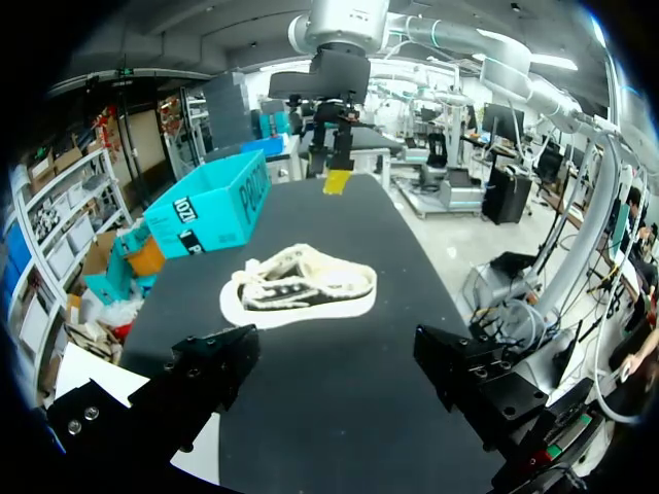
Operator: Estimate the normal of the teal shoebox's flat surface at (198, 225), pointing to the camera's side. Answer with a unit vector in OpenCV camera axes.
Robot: x=0.10, y=0.60, z=-0.80
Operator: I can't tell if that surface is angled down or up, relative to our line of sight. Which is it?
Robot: down
